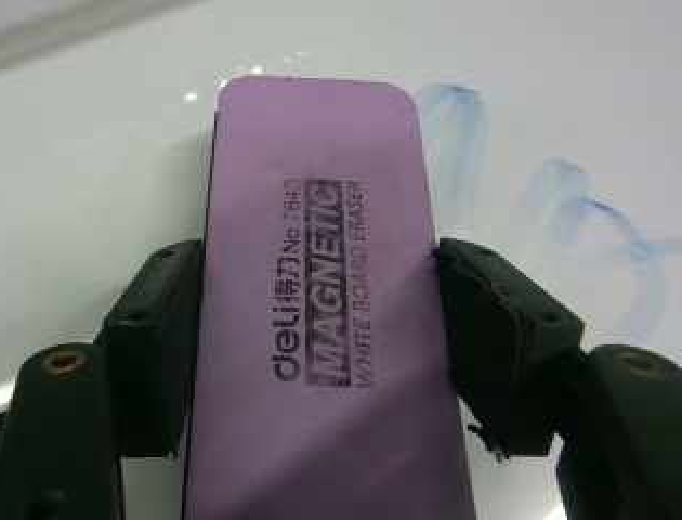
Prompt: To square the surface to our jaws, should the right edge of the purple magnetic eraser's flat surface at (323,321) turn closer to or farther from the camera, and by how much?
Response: turn it closer to the camera by 3°

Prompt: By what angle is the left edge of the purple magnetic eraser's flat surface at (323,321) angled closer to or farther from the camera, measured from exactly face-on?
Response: closer by 9°

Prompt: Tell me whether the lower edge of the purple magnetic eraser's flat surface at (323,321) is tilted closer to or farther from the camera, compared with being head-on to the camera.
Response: closer

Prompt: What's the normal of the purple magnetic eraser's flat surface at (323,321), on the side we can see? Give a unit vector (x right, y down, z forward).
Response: (0.18, -0.38, -0.91)

